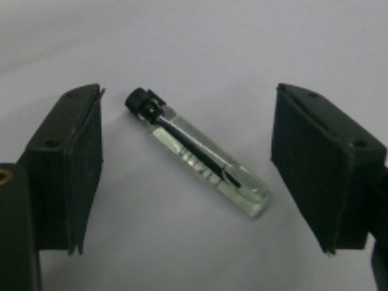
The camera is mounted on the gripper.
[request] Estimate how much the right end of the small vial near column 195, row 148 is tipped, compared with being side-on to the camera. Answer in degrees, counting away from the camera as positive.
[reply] -3
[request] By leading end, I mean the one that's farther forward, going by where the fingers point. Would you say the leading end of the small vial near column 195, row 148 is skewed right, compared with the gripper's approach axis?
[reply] No.
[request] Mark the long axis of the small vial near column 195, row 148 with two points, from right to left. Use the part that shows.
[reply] column 264, row 207 and column 132, row 93
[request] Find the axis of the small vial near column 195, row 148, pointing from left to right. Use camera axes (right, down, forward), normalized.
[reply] x=0.76, y=0.65, z=-0.06
